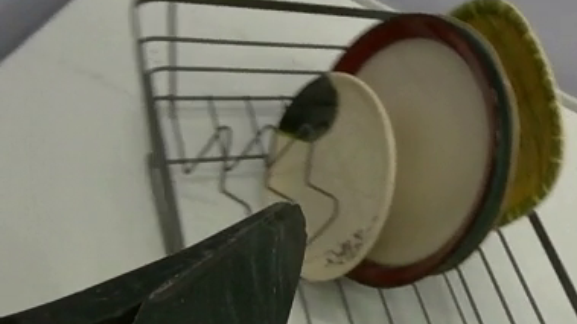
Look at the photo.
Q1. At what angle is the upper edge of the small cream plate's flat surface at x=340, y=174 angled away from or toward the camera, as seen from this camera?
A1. 8° away.

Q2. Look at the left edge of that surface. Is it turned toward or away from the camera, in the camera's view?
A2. Away.

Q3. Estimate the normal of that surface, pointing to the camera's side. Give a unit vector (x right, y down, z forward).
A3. (-0.83, -0.10, -0.55)

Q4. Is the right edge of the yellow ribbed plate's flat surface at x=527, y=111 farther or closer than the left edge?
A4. Closer.

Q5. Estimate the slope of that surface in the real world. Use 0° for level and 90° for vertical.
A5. 78°.

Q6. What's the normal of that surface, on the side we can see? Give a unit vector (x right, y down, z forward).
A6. (-0.86, -0.02, -0.51)

